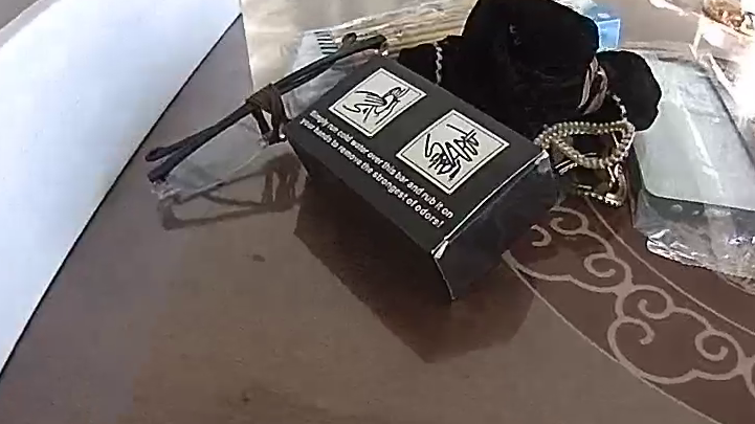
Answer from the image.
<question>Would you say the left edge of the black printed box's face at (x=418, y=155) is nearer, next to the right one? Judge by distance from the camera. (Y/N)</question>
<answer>N</answer>
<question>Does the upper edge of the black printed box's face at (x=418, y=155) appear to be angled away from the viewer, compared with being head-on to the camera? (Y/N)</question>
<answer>Y</answer>
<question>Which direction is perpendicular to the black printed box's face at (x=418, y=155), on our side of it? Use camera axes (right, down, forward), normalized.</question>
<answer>[-0.27, -0.58, -0.76]</answer>
